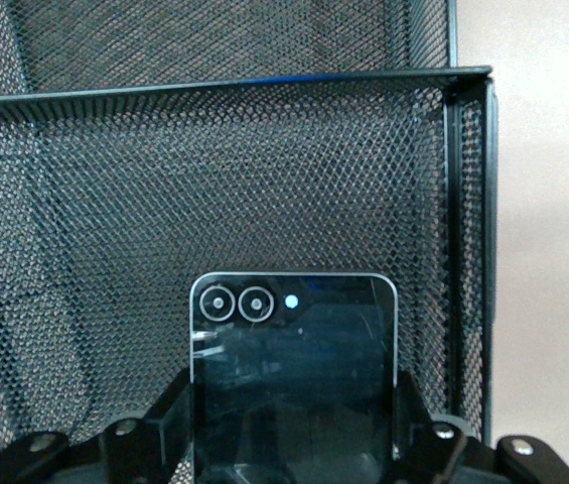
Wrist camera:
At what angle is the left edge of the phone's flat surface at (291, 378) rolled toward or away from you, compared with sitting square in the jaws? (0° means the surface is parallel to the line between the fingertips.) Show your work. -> Normal (right, down, forward): [-0.08, 0.00, -1.00]
Line between the fingertips: [1.00, -0.01, -0.09]
Result: 1° toward.
